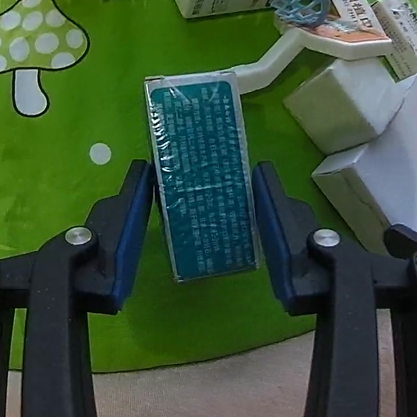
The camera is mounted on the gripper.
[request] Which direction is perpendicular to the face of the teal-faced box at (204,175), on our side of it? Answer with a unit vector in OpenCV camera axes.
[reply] x=0.15, y=0.18, z=-0.97
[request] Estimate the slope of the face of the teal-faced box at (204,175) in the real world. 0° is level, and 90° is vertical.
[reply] 15°.
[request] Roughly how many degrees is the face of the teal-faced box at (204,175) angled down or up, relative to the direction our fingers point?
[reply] Up by 26°.
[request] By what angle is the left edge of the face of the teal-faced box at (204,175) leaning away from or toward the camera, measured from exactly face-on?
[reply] Toward the camera by 8°.
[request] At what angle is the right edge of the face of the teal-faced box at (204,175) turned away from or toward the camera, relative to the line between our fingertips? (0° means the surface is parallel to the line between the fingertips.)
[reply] Away from the camera by 6°.
